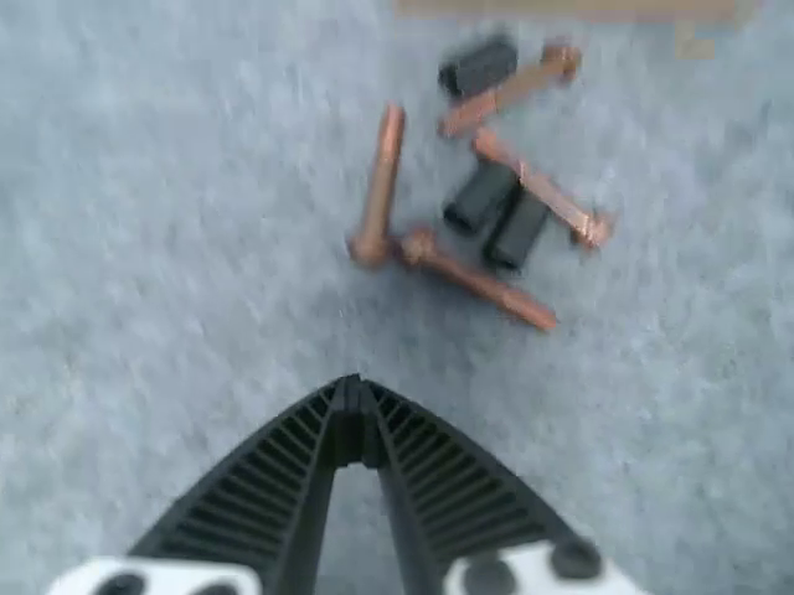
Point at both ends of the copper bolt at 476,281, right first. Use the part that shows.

555,324 and 400,240

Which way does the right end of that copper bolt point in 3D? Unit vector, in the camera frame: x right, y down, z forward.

x=0.88, y=0.45, z=0.16

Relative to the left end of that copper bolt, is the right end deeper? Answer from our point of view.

Yes

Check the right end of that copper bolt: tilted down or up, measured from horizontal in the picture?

Down

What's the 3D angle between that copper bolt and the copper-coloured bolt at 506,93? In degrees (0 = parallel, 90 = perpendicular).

59 degrees

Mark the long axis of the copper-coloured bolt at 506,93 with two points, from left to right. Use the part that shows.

439,131 and 579,50

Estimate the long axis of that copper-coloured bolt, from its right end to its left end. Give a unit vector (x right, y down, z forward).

x=-0.83, y=0.52, z=-0.19

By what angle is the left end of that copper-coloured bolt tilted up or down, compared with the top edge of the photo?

30 degrees down

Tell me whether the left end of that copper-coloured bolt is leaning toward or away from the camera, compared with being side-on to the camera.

Toward

